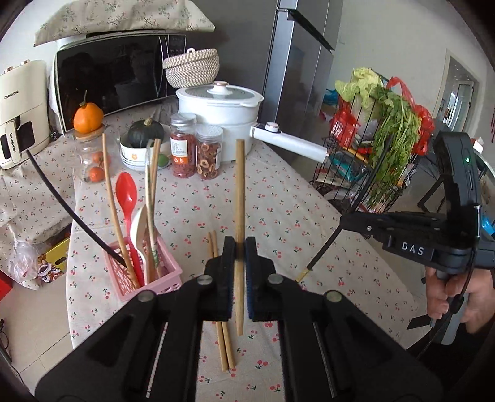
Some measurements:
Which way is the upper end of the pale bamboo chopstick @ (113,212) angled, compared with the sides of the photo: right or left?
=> left
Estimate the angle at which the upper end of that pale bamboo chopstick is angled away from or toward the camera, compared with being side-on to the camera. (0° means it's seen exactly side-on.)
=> 11 degrees toward the camera
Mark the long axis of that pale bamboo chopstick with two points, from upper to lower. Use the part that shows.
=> (104,132) and (137,288)
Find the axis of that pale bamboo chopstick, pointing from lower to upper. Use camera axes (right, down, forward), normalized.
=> x=-0.09, y=-0.97, z=-0.21
